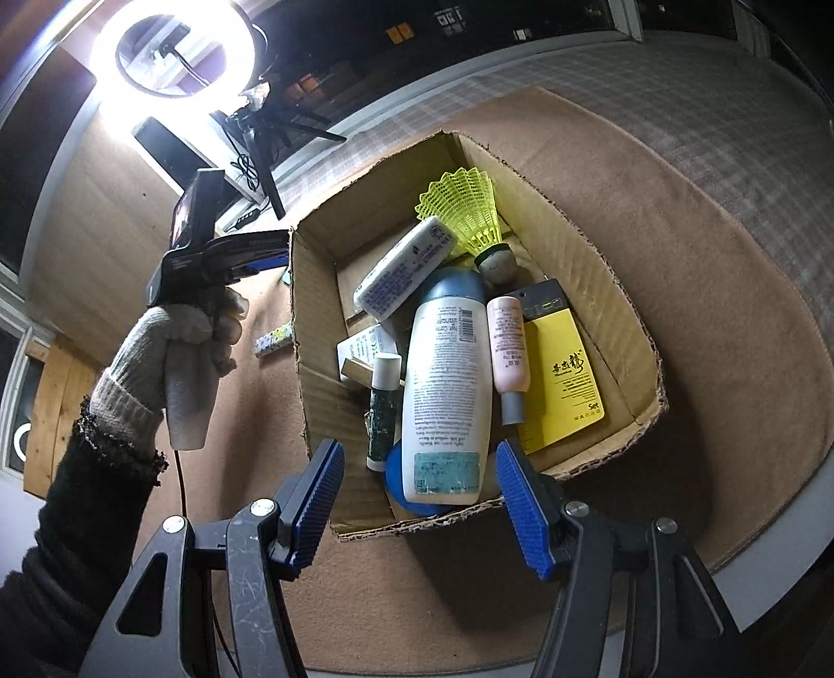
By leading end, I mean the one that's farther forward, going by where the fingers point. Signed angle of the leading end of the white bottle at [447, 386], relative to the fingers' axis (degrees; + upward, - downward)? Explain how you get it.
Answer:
Ends: upper [452, 267]; lower [439, 504]
Axis, lower to upper (right, down, forward): (0.09, -0.84, 0.53)
Fingers: (0.00, -0.18, 0.98)
Result: 47
